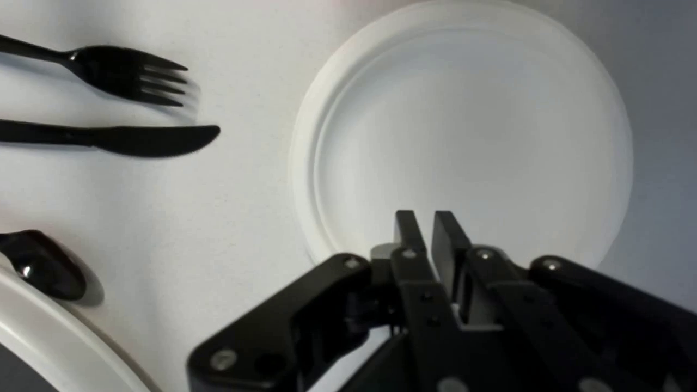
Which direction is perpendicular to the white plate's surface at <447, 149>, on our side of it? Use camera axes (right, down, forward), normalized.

(-0.09, 0.18, -0.98)

